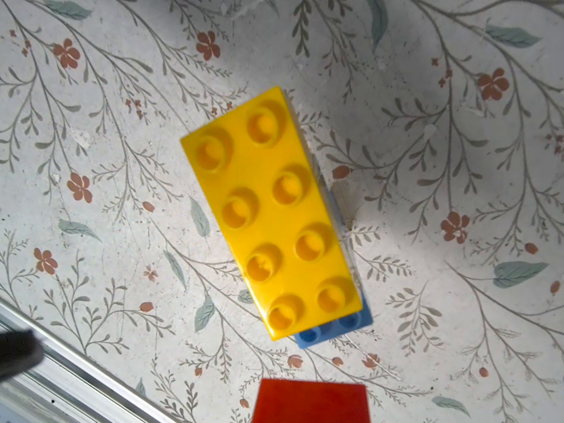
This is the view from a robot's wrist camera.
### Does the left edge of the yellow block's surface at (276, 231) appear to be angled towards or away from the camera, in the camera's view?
Away.

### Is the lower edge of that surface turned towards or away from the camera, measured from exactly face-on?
Away.

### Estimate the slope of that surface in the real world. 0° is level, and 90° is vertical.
1 deg.

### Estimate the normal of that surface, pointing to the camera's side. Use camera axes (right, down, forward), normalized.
[-0.16, 0.11, -0.98]

